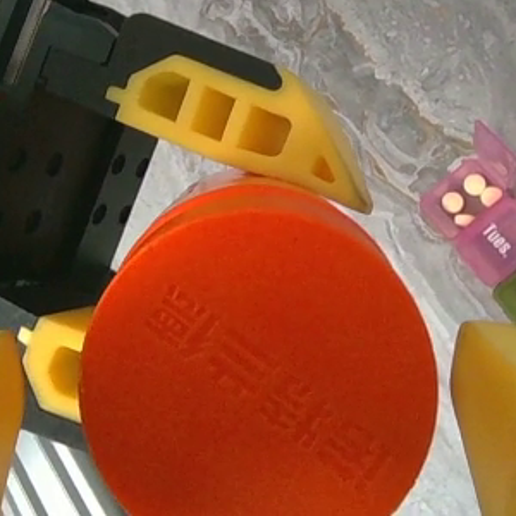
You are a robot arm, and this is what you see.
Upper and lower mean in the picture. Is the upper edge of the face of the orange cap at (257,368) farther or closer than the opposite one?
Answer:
Closer
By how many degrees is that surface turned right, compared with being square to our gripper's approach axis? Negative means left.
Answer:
-2
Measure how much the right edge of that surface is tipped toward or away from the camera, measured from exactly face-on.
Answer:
0 degrees
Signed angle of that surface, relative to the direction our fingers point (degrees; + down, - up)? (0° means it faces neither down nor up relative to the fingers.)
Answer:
-29
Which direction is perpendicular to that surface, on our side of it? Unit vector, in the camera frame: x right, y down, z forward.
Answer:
[0.00, 0.15, -0.99]
